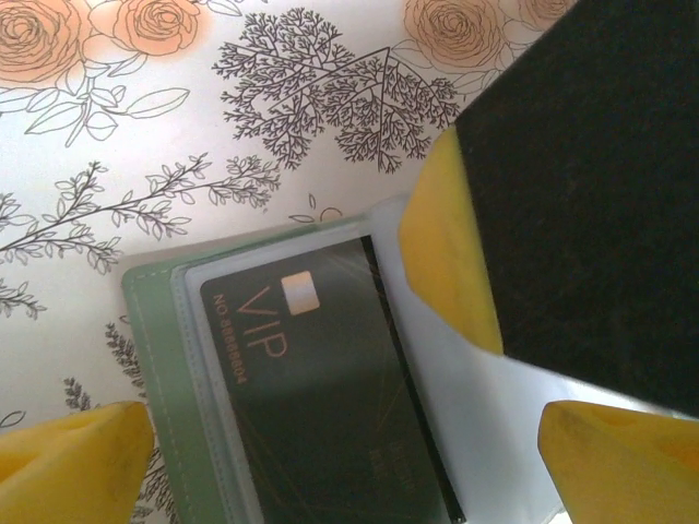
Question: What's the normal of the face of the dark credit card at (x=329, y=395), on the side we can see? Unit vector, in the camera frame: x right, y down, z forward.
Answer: [0.16, -0.16, -0.97]

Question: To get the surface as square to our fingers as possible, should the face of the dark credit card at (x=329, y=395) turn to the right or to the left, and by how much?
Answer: Turn it 13° to the left

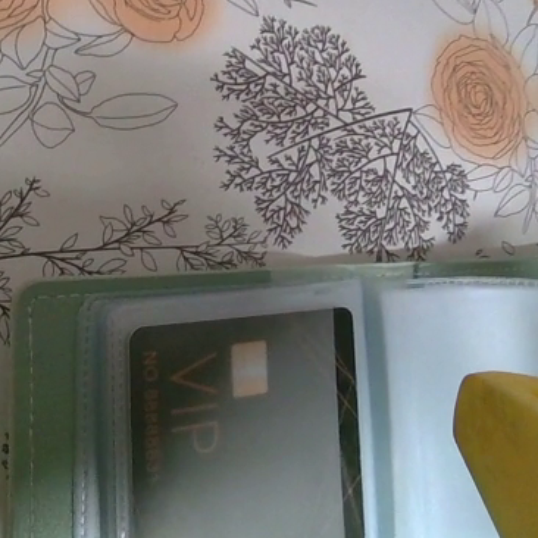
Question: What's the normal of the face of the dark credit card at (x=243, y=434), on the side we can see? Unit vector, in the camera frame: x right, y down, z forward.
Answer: [0.50, 0.01, -0.87]

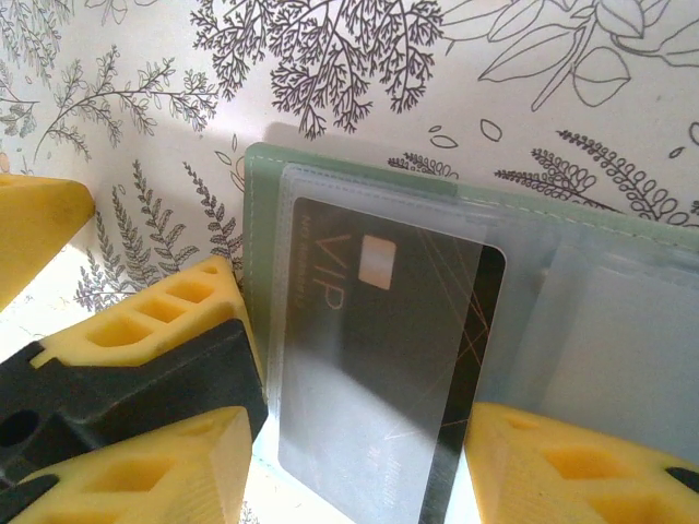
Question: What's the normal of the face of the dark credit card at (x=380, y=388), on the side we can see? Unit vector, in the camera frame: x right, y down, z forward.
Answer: [-0.53, 0.23, -0.81]

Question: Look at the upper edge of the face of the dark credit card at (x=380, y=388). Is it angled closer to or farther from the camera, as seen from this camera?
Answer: Closer to the camera

